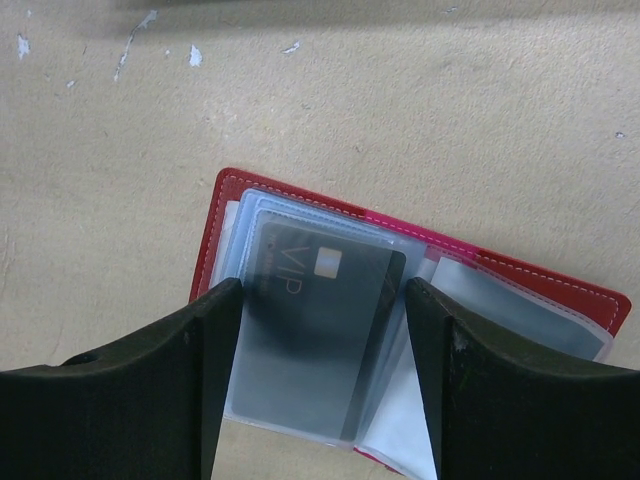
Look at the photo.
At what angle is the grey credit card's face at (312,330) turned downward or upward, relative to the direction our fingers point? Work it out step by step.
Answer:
Normal (right, down, forward): [-0.06, 0.23, -0.97]
Fingers: [0.01, -0.77, 0.64]
Result: Up by 37°.
